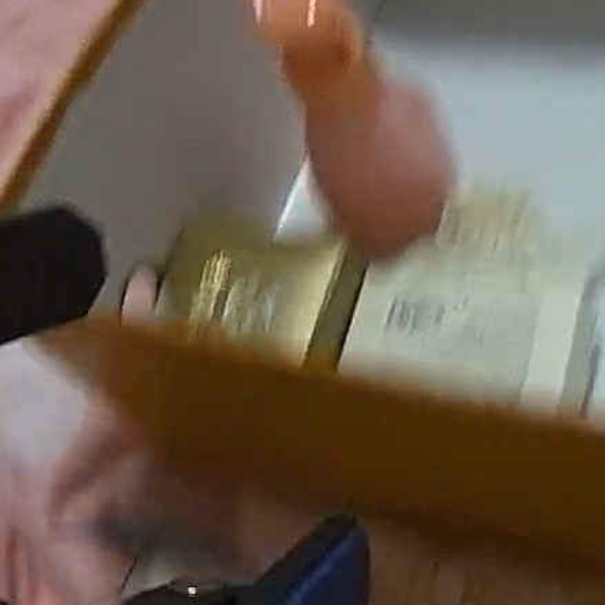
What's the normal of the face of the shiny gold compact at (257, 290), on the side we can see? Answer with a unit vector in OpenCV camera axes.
x=-0.32, y=-0.51, z=-0.80

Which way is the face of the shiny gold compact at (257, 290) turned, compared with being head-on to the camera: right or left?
Left.

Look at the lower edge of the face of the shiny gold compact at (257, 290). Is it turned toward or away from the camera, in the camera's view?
Toward the camera.

